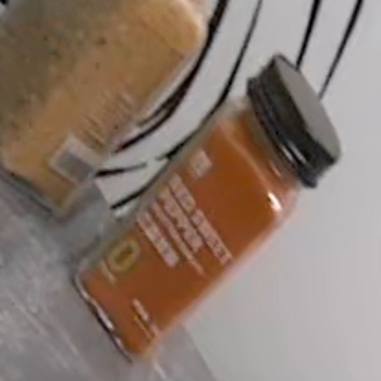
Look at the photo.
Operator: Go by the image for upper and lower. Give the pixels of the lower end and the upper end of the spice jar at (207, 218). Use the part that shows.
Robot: (104, 329) and (318, 97)
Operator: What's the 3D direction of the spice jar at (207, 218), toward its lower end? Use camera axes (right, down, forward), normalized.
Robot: (-0.73, 0.65, 0.23)
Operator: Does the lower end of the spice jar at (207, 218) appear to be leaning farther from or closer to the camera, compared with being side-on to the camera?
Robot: farther from the camera
